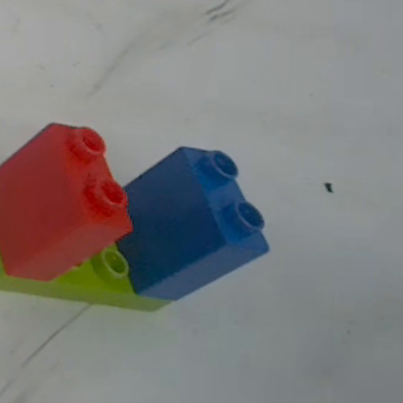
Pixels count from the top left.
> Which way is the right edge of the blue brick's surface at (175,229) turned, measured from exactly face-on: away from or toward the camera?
Toward
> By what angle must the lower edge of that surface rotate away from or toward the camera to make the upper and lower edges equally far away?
Turn it away from the camera by 2 degrees
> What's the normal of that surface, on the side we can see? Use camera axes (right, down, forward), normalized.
[-0.67, -0.03, -0.74]
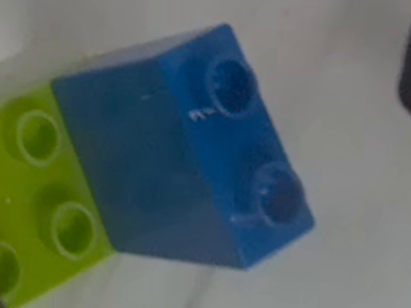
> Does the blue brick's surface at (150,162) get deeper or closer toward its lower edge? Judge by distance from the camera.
Deeper
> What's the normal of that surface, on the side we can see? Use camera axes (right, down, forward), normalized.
[-0.70, 0.42, -0.57]
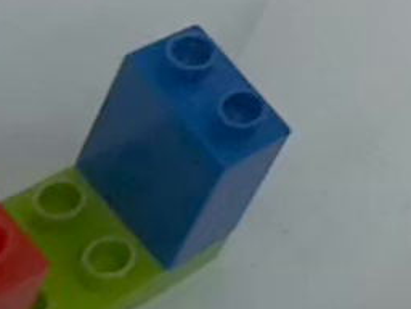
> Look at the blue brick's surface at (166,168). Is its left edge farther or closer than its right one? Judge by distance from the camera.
Farther
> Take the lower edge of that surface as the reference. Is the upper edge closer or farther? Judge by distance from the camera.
Closer
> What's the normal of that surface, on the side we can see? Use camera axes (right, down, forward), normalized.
[-0.74, 0.45, -0.49]
